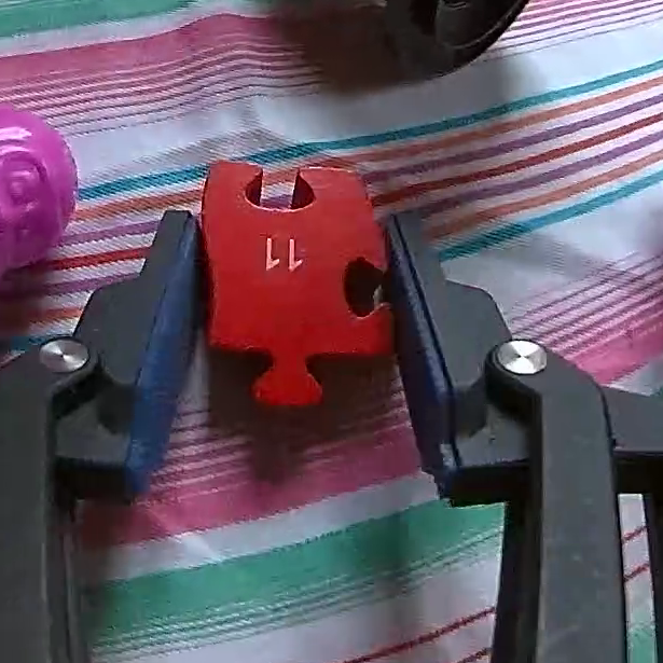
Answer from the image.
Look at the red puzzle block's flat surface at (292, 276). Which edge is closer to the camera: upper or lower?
The lower edge
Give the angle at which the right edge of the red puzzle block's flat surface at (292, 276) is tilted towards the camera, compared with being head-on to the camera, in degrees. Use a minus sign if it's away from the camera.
-4
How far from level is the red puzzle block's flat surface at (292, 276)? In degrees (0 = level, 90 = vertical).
5 degrees
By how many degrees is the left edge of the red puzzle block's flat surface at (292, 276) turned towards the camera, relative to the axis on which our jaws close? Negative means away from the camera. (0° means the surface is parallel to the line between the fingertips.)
3
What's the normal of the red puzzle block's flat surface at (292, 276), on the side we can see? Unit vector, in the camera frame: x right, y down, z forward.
x=0.11, y=-0.33, z=-0.94
